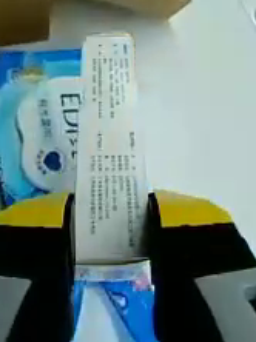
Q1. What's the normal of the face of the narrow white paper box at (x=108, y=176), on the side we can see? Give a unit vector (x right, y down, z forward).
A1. (0.01, -0.36, -0.93)

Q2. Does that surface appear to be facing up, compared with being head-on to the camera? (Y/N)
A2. Y

